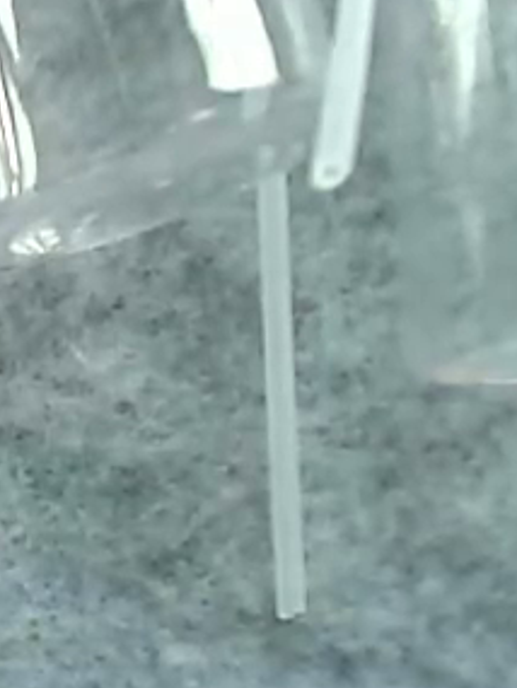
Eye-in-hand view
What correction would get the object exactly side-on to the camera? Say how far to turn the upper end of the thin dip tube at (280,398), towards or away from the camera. turn it towards the camera by 7°
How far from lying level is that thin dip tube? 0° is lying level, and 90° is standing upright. 0°
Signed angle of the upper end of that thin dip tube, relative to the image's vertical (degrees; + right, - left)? -3
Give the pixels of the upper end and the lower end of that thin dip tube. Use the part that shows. (270,175) and (291,619)
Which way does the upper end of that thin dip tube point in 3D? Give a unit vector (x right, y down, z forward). x=-0.06, y=-0.98, z=0.17
